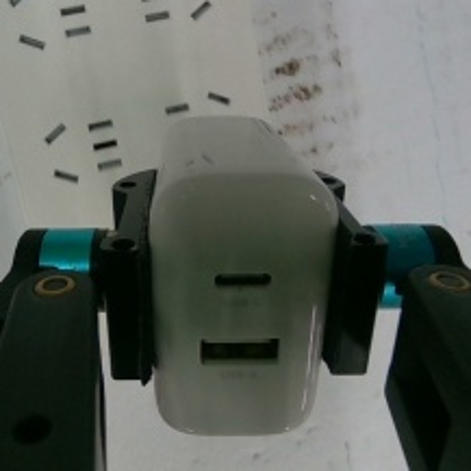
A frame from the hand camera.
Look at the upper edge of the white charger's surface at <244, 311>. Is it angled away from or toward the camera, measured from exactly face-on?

Toward

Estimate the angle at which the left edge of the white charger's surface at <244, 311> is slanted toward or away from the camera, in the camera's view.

Toward by 11 degrees

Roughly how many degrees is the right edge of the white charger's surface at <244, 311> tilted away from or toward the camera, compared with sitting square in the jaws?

Away by 2 degrees

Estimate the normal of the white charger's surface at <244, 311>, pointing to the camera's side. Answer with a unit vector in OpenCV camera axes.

(0.16, 0.33, -0.93)

